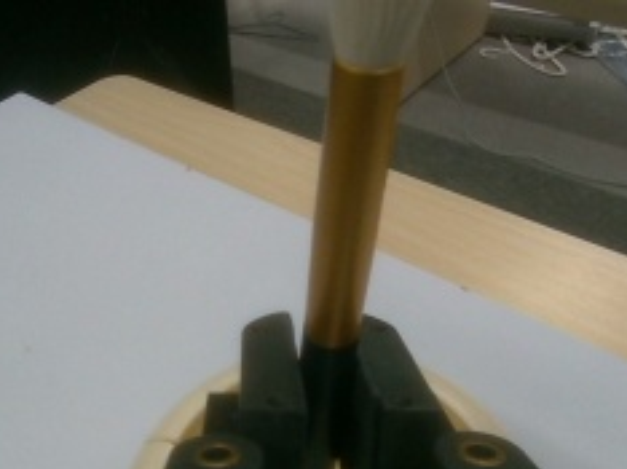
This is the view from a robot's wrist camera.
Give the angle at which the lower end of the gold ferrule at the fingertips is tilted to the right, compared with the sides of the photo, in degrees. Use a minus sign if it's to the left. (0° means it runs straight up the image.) -7
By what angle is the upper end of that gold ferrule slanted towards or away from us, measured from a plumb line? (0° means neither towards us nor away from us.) away by 14 degrees
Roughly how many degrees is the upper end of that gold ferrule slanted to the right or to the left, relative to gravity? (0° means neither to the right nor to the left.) right by 3 degrees
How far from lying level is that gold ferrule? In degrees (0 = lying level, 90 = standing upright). 75 degrees
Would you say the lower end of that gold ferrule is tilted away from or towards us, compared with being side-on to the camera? away
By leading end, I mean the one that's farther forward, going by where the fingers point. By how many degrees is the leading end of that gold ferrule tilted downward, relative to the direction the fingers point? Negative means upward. 73
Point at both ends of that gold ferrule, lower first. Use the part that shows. <331, 348> and <367, 65>
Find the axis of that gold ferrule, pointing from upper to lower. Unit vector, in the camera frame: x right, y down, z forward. [-0.08, 0.89, 0.45]
